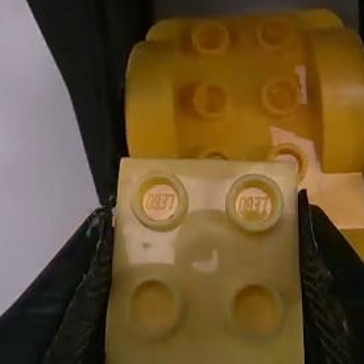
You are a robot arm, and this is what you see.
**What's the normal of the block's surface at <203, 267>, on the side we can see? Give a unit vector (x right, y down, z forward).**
[-0.12, -0.20, -0.97]

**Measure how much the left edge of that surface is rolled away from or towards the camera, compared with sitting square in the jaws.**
6 degrees away from the camera

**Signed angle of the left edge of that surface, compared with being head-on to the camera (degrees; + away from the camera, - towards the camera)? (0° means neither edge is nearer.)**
5

